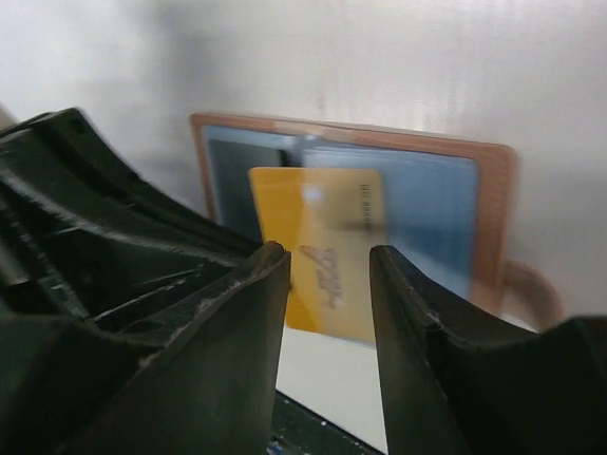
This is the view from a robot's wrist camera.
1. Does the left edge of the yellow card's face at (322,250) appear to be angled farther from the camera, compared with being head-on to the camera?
yes
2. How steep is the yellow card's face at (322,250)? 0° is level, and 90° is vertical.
15°
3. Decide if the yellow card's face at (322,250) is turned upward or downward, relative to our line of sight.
downward
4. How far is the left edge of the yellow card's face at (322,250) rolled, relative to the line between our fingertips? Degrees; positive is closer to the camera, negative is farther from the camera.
-21
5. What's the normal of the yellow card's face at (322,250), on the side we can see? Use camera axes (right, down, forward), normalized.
(-0.41, 0.44, -0.79)
